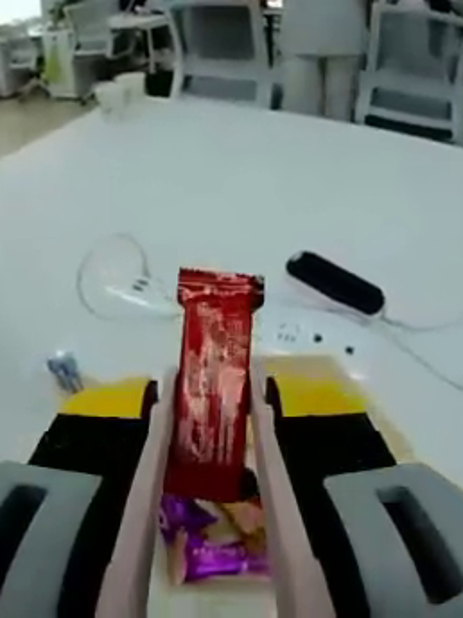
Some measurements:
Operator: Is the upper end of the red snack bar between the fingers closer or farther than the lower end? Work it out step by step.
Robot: Ends: upper (219, 272); lower (205, 499)
Axis, lower to upper (right, down, forward): [0.03, -0.91, 0.40]
Result: Farther
